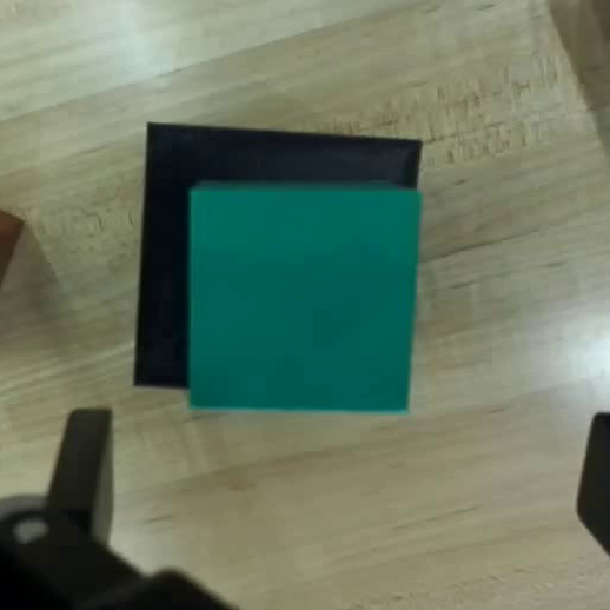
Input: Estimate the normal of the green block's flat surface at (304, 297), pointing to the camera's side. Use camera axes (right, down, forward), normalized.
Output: [0.12, 0.10, -0.99]
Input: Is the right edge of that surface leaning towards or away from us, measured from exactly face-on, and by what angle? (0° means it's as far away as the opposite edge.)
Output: away by 7°
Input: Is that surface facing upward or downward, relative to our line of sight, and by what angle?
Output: down by 5°
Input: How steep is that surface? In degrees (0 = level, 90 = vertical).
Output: 6°
